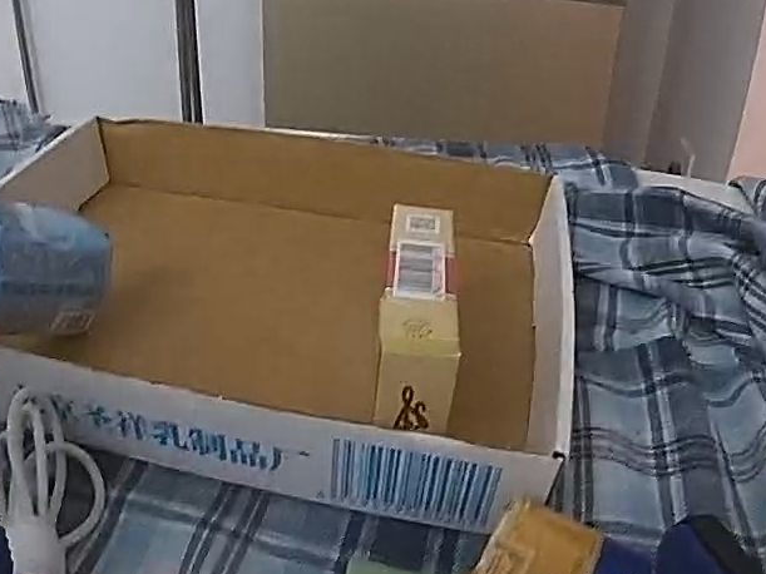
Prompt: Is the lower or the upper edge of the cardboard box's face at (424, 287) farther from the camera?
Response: The upper edge.

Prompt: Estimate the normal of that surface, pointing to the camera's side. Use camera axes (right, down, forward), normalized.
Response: (0.10, -0.83, -0.55)

